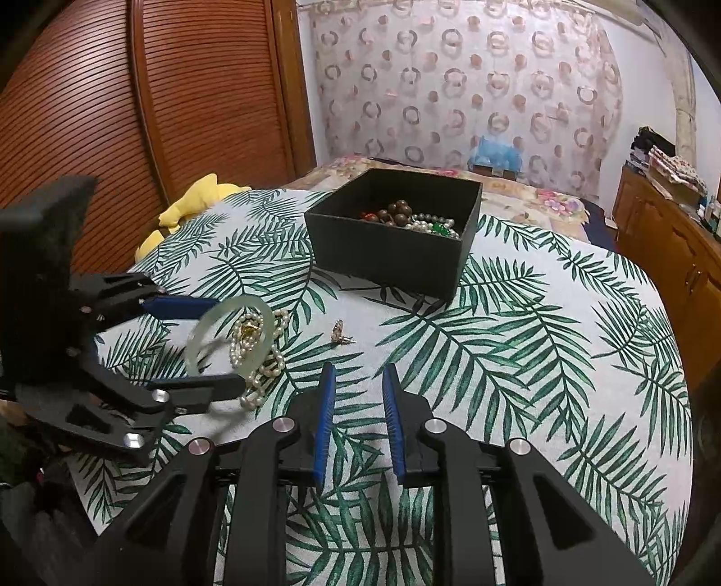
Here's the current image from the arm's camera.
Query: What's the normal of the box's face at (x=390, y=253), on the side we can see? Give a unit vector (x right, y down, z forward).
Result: x=-0.46, y=0.64, z=-0.61
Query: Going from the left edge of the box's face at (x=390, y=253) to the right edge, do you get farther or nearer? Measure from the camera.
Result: nearer
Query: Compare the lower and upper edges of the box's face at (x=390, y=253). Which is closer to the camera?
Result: the upper edge
